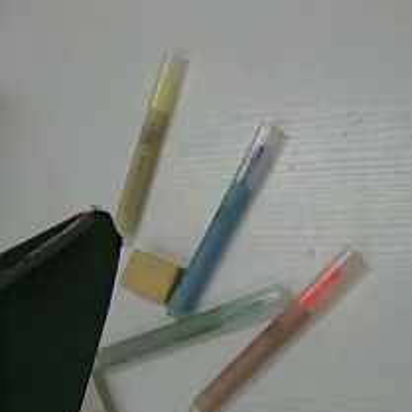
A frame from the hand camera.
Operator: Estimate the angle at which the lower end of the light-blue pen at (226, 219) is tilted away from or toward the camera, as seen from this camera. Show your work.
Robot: Ends: lower (174, 316); upper (276, 125)
Axis, upper to lower (right, down, forward): x=-0.47, y=0.88, z=-0.05
Result: Toward the camera by 3°.
